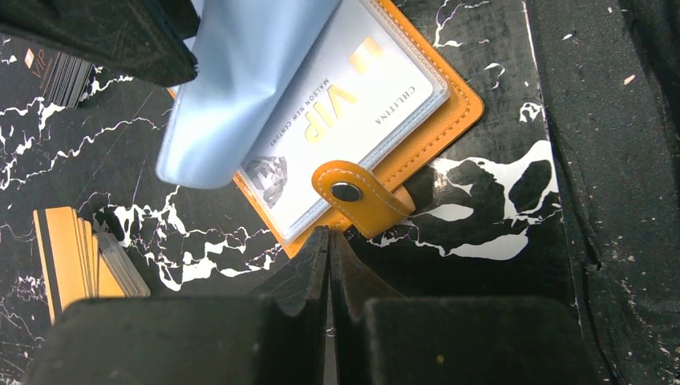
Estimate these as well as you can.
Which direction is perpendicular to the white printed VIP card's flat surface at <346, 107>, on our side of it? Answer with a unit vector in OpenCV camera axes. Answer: x=-0.44, y=0.13, z=-0.89
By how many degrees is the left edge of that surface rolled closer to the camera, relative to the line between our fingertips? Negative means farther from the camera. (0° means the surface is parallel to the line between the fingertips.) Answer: -27
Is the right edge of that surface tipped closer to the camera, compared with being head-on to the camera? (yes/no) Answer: yes
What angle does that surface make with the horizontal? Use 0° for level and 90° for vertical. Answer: 2 degrees
